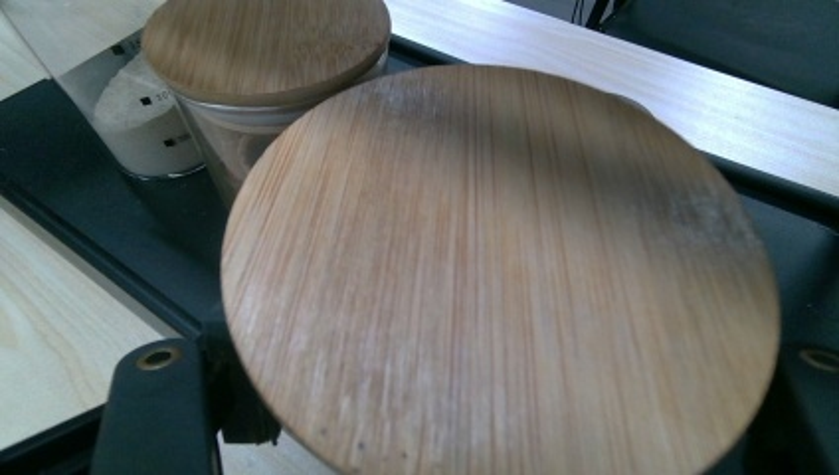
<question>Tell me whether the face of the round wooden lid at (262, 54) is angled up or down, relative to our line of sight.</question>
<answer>up</answer>
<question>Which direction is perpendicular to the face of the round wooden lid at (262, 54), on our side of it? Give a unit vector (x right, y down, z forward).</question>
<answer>x=0.02, y=-0.57, z=-0.82</answer>
